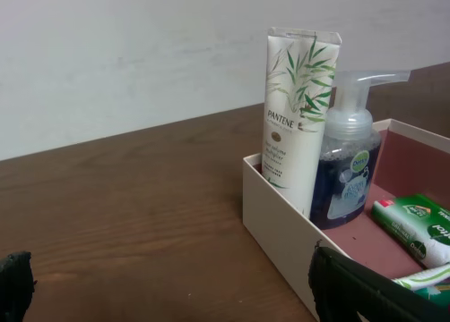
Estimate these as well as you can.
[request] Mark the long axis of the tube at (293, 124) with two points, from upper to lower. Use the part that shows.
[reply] (301, 25) and (286, 214)
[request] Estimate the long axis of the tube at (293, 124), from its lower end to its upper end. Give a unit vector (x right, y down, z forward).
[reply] [-0.01, -0.91, -0.41]
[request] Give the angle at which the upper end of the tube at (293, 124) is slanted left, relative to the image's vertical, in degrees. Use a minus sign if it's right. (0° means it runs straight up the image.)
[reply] -5
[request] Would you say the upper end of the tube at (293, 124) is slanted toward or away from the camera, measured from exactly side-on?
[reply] Toward.
